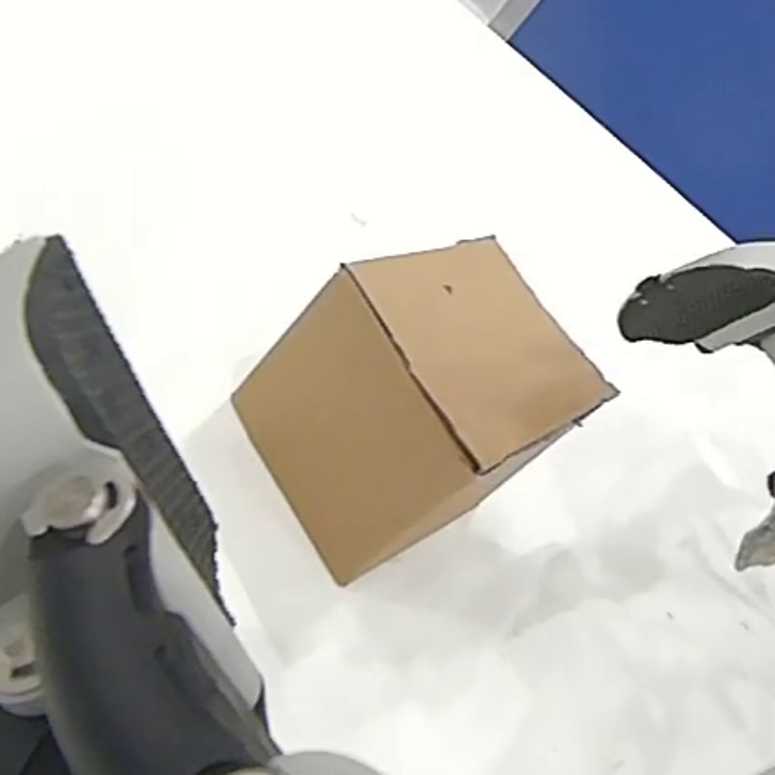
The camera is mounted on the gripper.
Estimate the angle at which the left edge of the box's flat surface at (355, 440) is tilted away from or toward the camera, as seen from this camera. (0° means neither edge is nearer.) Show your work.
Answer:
Normal (right, down, forward): [-0.63, 0.21, -0.75]
Result: away by 43°
